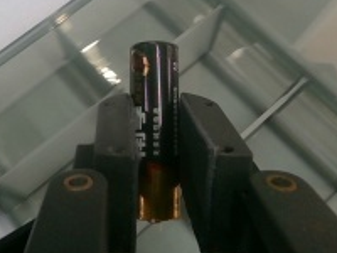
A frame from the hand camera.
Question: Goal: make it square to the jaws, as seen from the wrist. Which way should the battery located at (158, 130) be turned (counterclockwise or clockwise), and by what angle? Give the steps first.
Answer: Ends: upper (155, 42); lower (160, 221)
Axis, lower to upper (right, down, forward): (-0.03, -1.00, 0.08)
Fingers: (-0.13, -0.35, 0.93)
Result: Turn it clockwise by 1°

